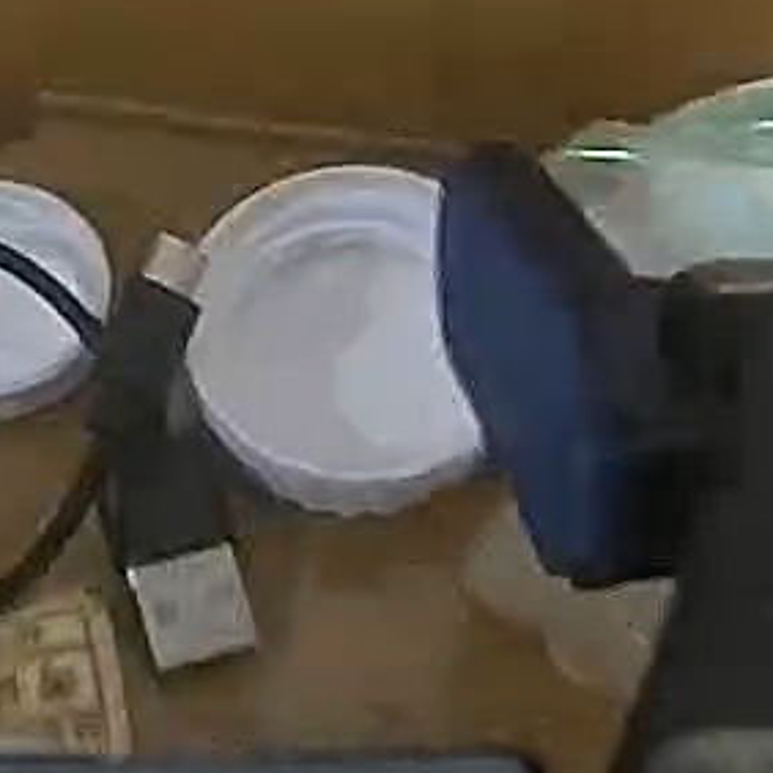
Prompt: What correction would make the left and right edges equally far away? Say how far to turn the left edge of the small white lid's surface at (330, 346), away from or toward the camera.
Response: turn it toward the camera by 1°

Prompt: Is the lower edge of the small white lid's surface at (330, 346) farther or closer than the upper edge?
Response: closer

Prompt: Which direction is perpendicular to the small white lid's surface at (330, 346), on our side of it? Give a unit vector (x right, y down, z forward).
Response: x=0.01, y=-0.38, z=-0.92

